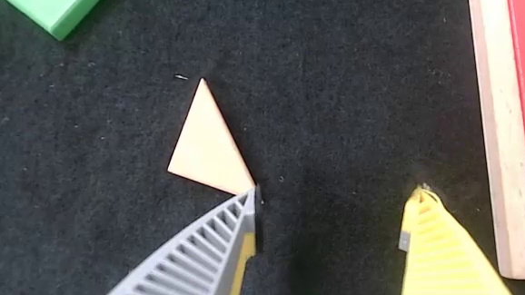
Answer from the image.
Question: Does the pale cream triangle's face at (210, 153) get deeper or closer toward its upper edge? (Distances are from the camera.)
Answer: Deeper

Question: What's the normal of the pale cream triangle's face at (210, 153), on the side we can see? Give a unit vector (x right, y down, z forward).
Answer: (-0.07, -0.16, -0.98)

